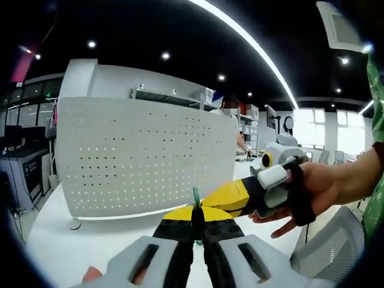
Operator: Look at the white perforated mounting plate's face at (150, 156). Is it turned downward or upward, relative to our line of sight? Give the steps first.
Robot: Normal (right, down, forward): [0.56, 0.09, -0.82]
Result: downward
